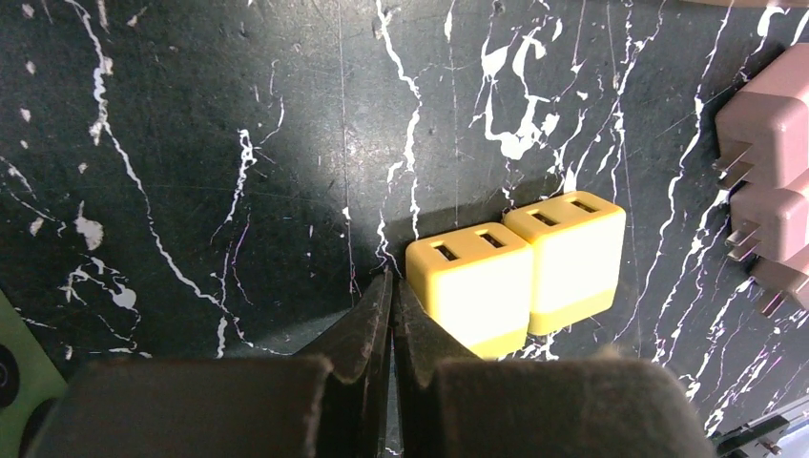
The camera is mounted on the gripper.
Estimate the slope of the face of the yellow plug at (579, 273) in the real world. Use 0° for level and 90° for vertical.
7 deg
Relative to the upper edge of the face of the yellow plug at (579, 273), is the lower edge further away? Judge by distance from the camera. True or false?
true
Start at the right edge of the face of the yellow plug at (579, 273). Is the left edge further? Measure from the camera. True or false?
false
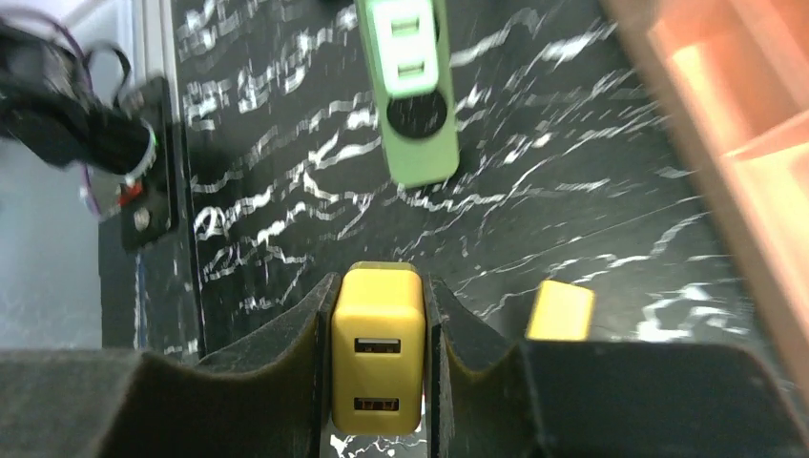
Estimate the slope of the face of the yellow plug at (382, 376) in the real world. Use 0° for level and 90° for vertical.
38 deg
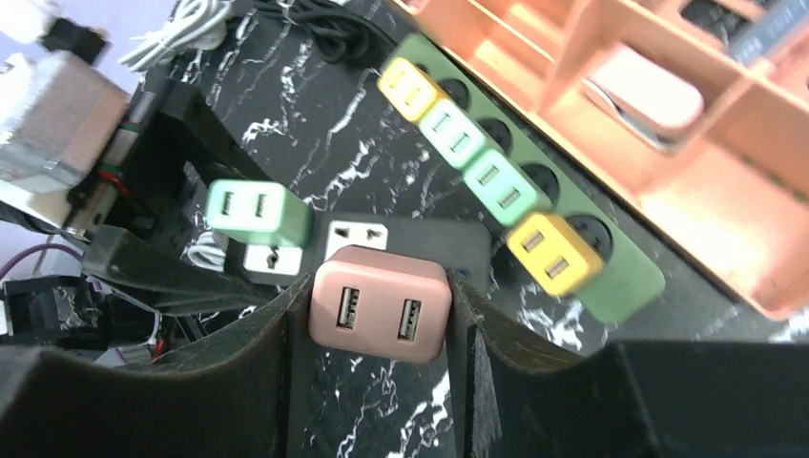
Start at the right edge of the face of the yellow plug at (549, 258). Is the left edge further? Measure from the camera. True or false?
true
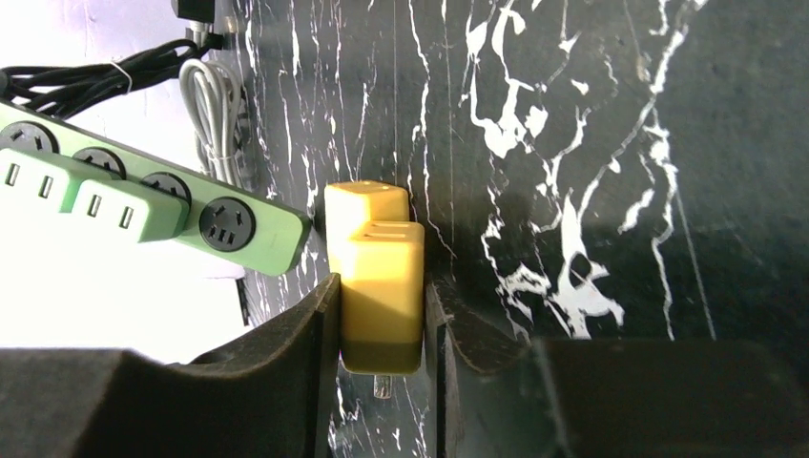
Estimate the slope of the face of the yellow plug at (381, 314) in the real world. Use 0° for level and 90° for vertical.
60 deg
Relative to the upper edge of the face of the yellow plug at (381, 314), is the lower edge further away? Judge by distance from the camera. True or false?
true
